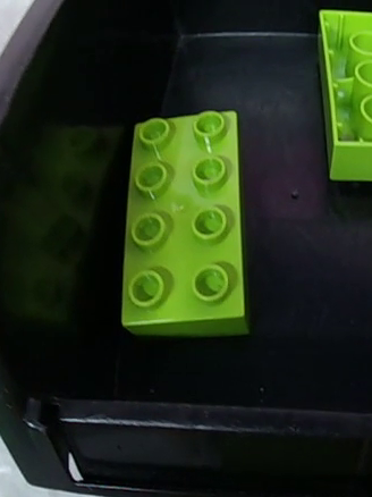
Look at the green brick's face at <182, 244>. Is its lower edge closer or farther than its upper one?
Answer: closer
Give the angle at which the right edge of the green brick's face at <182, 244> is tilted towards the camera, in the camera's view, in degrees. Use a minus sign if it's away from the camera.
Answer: 14
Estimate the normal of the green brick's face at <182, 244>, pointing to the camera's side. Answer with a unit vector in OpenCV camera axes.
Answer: [-0.21, -0.41, -0.89]
